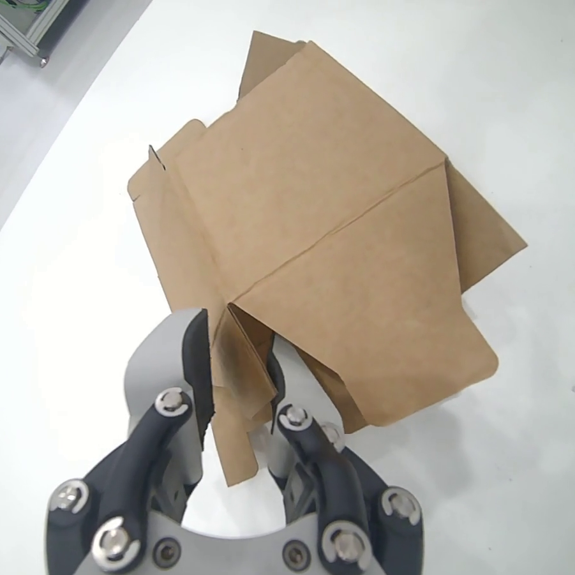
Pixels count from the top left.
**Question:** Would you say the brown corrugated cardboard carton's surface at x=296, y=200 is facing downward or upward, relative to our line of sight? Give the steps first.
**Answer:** Normal (right, down, forward): (-0.27, -0.31, -0.91)
Result: up

